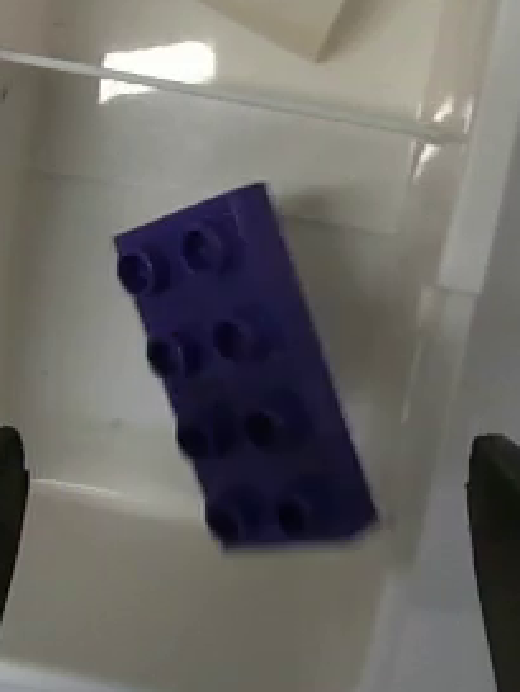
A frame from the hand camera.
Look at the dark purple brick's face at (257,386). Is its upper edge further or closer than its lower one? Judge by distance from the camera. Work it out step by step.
Normal (right, down, forward): (-0.32, 0.17, -0.93)
Result: Closer

